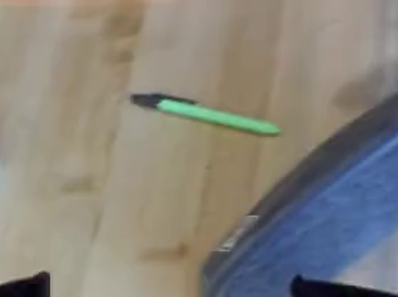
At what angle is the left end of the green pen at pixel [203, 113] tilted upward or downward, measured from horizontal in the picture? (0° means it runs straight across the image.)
up by 14°
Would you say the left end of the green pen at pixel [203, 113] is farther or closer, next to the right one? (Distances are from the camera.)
farther
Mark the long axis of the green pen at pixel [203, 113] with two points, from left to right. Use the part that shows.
[131, 94] and [279, 132]
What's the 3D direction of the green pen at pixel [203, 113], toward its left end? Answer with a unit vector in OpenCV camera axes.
x=-0.93, y=-0.29, z=0.24
